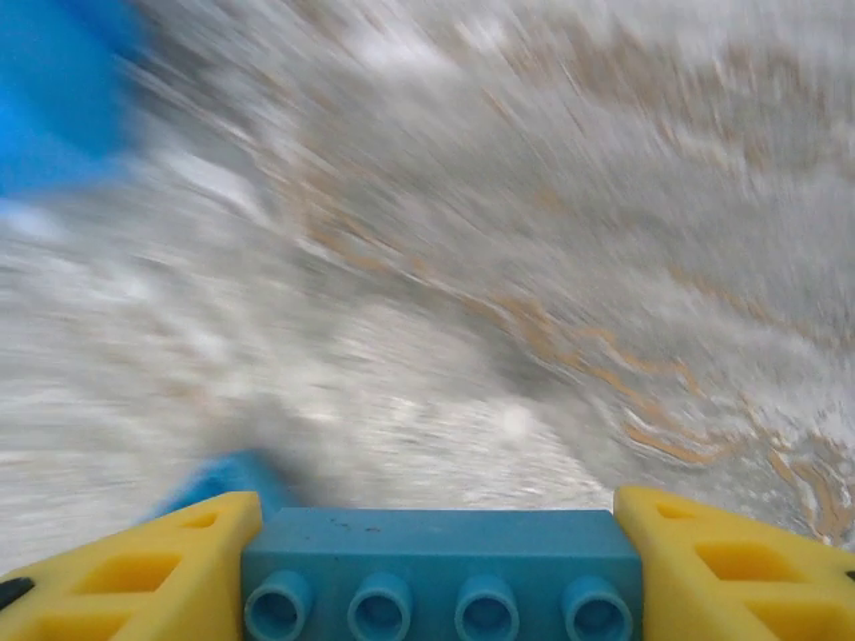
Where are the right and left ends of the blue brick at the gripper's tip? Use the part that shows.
(643, 583) and (241, 564)
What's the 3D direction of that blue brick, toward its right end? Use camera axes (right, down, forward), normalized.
x=1.00, y=0.02, z=-0.07
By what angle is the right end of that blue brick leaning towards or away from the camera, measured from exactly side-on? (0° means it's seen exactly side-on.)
2° towards
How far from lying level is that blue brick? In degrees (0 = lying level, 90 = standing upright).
3°
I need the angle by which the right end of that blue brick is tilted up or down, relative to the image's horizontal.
3° down
